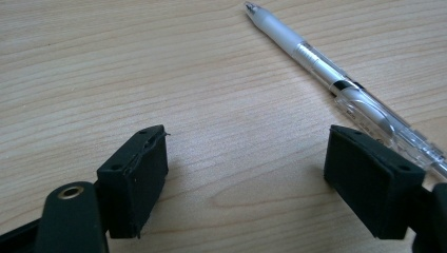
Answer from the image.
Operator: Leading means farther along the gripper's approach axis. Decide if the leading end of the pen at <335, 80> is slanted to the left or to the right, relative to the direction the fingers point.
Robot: to the left
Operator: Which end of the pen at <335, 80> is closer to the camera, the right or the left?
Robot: the right end
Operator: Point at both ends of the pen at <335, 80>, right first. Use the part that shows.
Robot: <445, 178> and <246, 2>
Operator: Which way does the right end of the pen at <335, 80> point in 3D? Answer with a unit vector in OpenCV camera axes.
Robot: [0.55, 0.74, -0.40]
